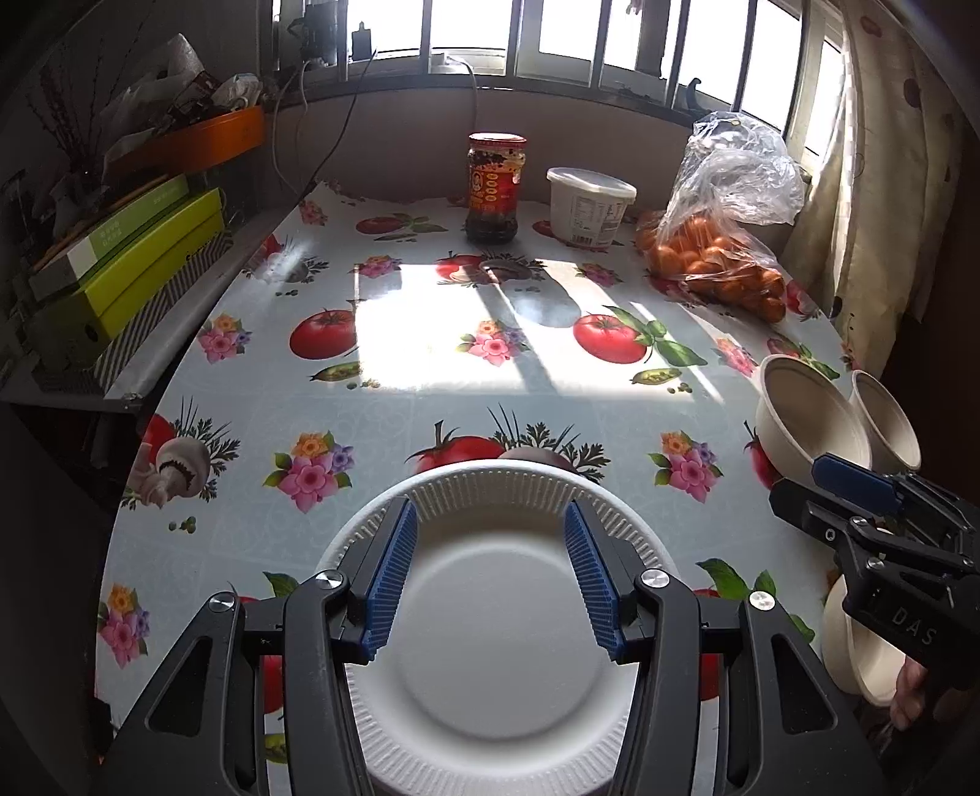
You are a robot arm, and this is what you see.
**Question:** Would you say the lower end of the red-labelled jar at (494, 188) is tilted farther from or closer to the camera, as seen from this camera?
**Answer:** farther

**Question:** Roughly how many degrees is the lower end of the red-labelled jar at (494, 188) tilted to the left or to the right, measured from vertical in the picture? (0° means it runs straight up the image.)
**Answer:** left by 3°

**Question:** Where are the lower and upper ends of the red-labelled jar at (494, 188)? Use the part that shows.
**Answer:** (491, 244) and (497, 132)

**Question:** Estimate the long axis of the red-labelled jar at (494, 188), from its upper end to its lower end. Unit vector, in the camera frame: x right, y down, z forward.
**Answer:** (-0.05, 0.68, 0.73)

